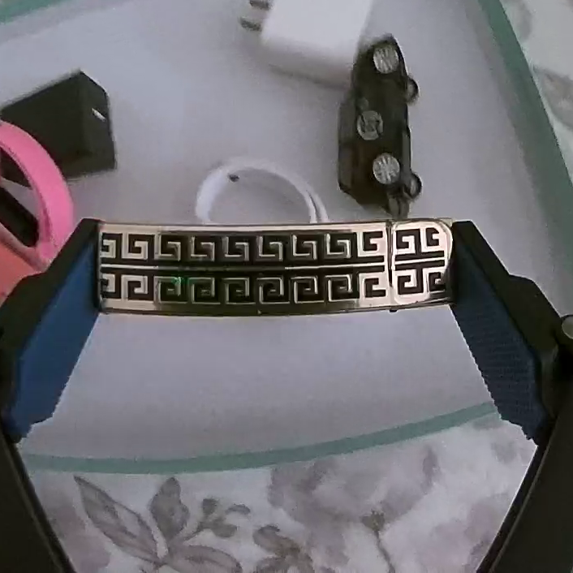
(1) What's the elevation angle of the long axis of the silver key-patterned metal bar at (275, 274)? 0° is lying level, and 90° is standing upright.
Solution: 10 degrees
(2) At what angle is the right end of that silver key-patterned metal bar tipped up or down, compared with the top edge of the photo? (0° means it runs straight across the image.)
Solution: up by 2 degrees
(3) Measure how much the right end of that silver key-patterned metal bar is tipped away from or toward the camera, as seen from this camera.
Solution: away by 3 degrees
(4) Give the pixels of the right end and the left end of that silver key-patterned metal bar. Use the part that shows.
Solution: (455, 260) and (94, 272)
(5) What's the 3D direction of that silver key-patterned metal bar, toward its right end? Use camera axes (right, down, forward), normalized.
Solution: (1.00, -0.04, 0.07)
